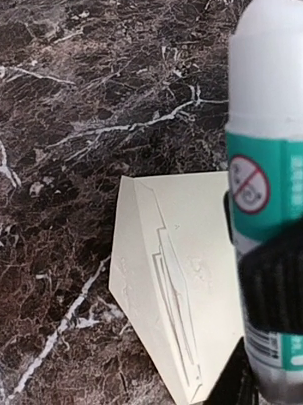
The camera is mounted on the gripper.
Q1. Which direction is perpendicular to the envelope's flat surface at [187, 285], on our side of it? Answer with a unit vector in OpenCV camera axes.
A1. (0.12, -0.39, -0.91)

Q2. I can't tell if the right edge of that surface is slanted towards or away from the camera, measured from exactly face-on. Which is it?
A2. Away.

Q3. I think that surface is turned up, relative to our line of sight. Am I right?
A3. Yes.

